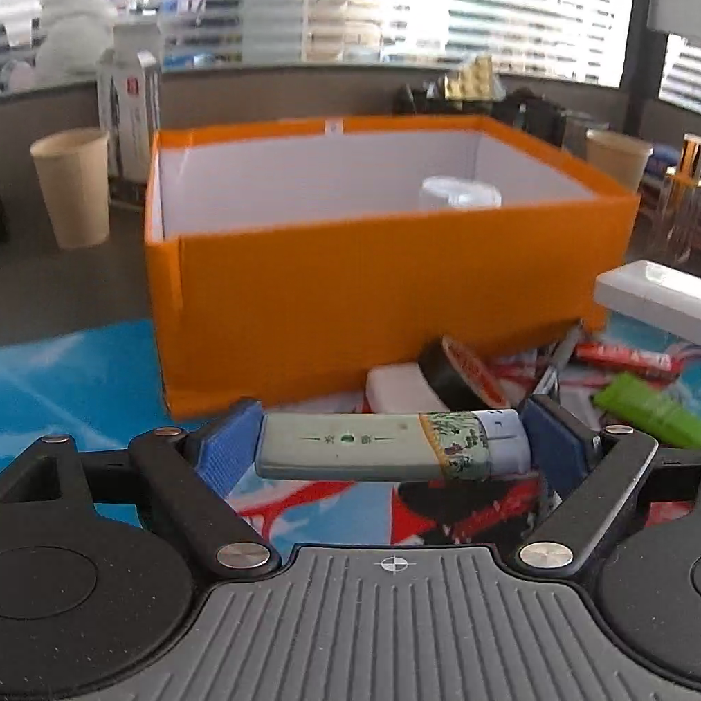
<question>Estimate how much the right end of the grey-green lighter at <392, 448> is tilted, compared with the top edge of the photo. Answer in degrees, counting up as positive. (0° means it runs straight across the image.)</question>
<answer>1</answer>
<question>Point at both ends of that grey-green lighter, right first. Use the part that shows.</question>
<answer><530, 442> and <254, 445></answer>
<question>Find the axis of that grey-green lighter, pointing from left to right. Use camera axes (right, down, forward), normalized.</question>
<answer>x=1.00, y=-0.01, z=-0.10</answer>
